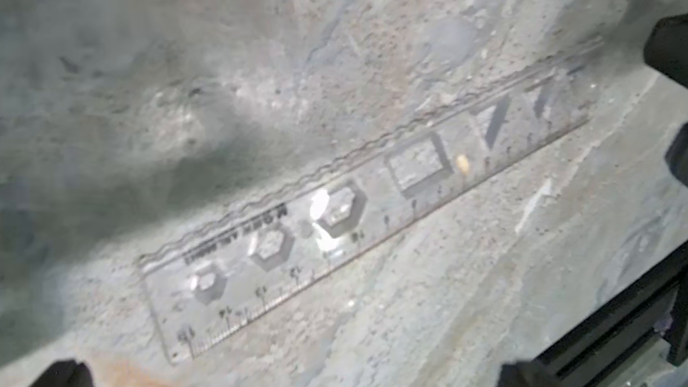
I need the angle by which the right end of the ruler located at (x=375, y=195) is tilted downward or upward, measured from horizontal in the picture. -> 28° upward
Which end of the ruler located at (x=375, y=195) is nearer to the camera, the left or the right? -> the left end
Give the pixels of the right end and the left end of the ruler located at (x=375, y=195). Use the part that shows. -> (x=608, y=70) and (x=151, y=314)
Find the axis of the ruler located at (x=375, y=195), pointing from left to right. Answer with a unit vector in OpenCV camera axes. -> (0.82, -0.40, 0.41)
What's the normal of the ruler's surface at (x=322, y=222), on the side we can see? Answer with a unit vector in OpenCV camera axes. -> (0.57, 0.47, -0.67)
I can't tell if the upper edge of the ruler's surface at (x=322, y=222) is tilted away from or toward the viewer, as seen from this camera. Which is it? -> toward the viewer
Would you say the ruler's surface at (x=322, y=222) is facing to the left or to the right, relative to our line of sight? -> to the right
